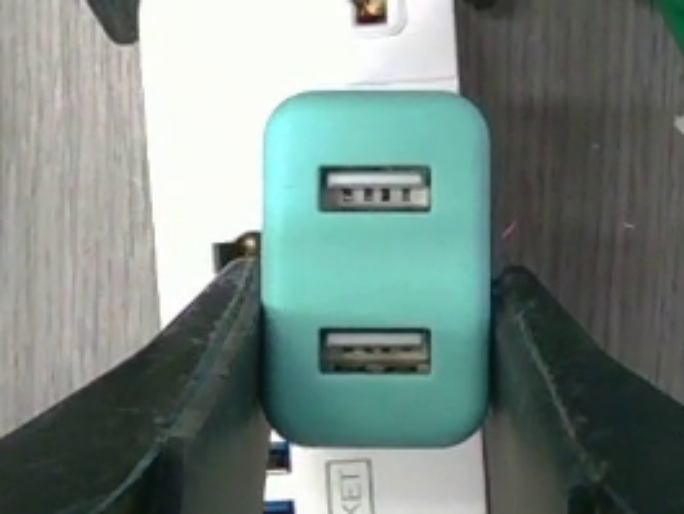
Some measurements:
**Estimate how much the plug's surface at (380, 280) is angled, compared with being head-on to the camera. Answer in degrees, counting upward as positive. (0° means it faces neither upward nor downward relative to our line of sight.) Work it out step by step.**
Normal (right, down, forward): (-0.06, 0.08, -0.99)
Result: -6

